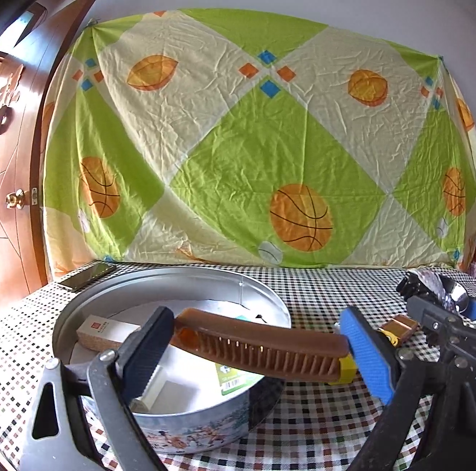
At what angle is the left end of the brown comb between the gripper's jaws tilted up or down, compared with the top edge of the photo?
12 degrees up

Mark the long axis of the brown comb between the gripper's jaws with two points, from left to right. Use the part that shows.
x=173, y=324 and x=358, y=363

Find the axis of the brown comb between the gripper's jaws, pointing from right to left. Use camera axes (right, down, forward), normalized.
x=-0.95, y=-0.14, z=0.29

